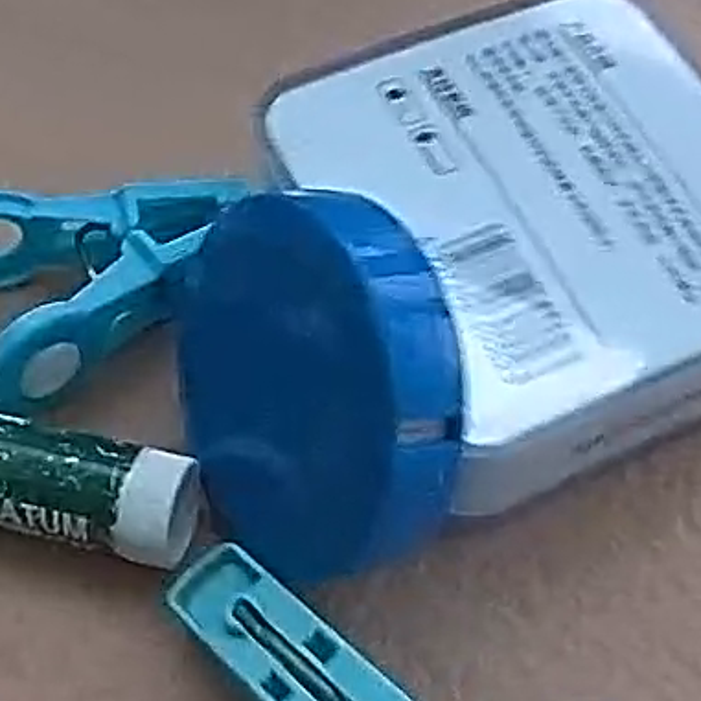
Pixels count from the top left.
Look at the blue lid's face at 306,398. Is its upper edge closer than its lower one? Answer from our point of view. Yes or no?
Yes

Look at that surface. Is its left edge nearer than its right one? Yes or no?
No

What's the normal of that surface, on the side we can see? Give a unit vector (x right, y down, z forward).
(-0.74, 0.14, -0.66)

